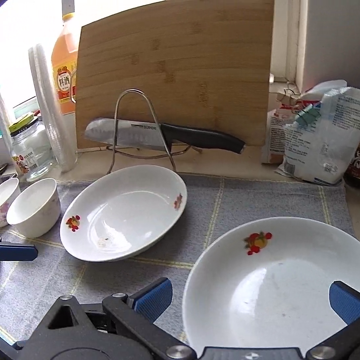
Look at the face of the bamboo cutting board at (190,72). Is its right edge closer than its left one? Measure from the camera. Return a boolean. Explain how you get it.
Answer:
Normal (right, down, forward): [-0.35, 0.27, -0.90]
Result: True
